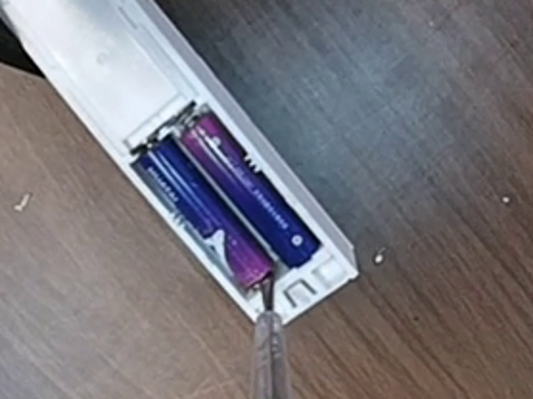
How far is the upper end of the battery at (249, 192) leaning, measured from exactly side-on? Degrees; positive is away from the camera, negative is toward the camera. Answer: -10
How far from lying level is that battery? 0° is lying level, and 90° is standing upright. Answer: 2 degrees
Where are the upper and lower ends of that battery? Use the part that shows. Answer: (190, 122) and (308, 261)
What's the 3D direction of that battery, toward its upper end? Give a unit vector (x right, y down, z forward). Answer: x=-0.63, y=-0.75, z=-0.20
